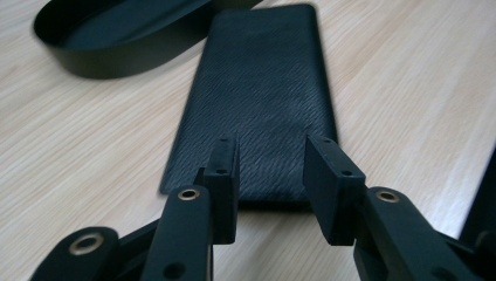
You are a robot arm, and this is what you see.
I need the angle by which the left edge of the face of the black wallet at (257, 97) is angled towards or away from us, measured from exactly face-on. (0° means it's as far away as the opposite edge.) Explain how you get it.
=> Normal (right, down, forward): x=-0.09, y=-0.57, z=-0.81
Result: away from us by 5 deg
